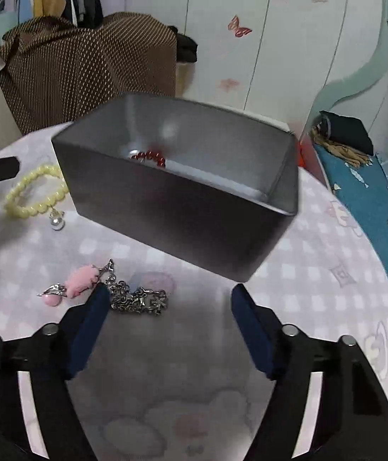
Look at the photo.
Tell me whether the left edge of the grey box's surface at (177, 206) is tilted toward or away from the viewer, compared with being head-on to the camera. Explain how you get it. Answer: Normal (right, down, forward): (-0.36, 0.72, -0.59)
Result: away
